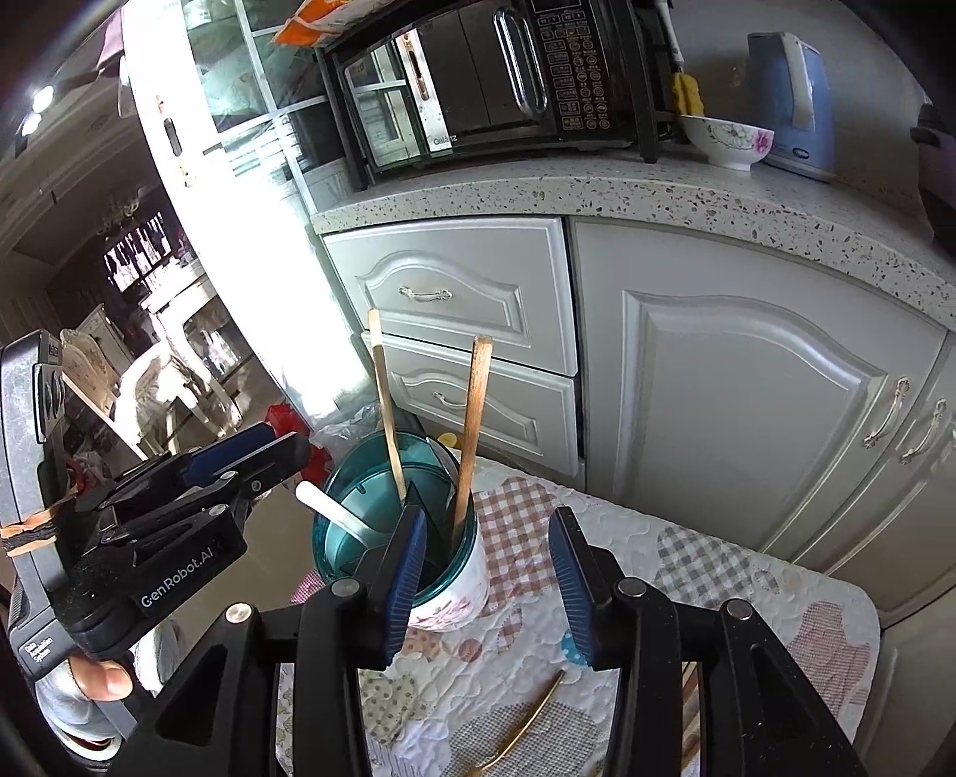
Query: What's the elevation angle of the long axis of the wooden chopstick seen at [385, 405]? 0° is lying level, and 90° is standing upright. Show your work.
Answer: Ends: upper [372, 308]; lower [402, 501]
Axis, lower to upper (right, down, forward): (-0.08, -0.97, -0.25)
Up: (-0.22, -0.73, -0.64)
Result: 62 degrees
